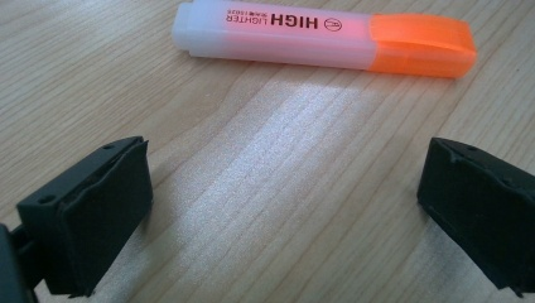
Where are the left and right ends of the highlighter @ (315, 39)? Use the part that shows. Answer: (172, 28) and (477, 51)
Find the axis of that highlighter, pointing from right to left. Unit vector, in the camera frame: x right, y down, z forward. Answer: [-1.00, -0.07, -0.01]
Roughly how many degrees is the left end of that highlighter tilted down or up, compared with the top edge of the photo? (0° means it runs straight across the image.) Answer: 4 degrees up
